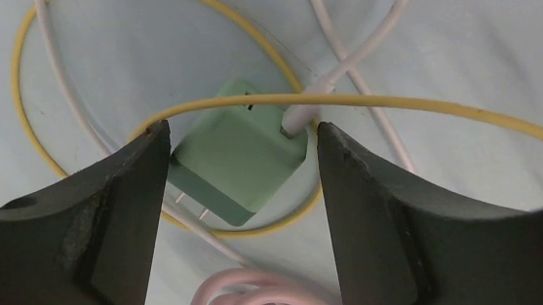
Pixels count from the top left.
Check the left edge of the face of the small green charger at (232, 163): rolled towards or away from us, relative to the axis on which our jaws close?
Away.
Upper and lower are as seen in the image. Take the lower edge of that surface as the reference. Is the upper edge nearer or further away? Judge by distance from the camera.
Nearer.
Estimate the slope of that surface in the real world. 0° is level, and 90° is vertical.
4°.
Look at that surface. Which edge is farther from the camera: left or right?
Left.
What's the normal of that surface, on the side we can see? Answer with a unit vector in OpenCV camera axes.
(-0.13, 0.48, -0.87)
